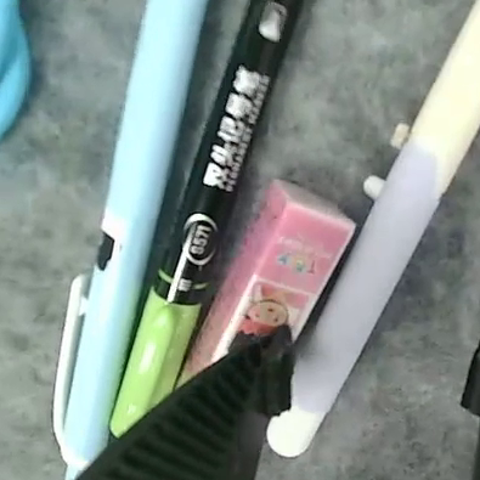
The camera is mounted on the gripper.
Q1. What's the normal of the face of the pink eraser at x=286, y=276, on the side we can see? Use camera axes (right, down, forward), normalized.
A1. x=-0.03, y=0.35, z=-0.94

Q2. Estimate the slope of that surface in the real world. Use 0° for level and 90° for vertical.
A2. 7°.

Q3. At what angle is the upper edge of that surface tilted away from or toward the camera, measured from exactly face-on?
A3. Toward the camera by 24°.

